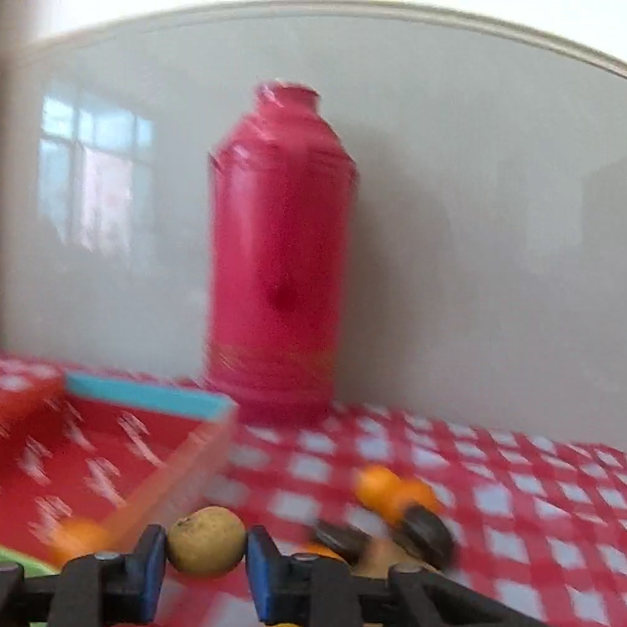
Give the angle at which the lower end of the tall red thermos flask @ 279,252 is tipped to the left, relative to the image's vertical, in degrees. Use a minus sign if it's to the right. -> 2
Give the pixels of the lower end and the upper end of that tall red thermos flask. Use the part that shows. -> 269,424 and 282,83
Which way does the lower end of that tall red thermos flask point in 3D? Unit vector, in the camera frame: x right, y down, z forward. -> x=-0.08, y=0.98, z=0.16
